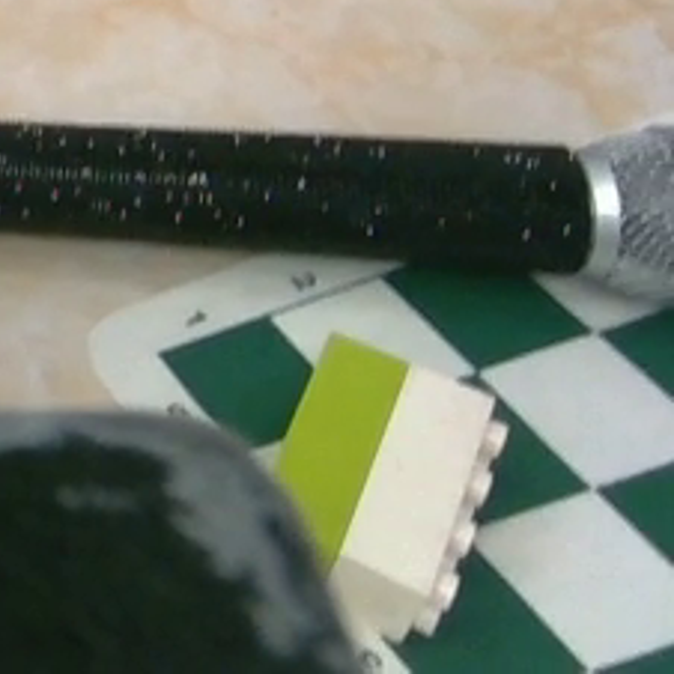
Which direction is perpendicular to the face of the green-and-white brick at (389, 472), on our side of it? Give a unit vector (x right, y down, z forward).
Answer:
(0.20, -0.53, -0.82)
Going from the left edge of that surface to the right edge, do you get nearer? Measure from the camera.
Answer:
No
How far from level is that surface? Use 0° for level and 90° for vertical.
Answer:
1°
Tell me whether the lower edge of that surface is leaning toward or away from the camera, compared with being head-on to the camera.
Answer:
Toward
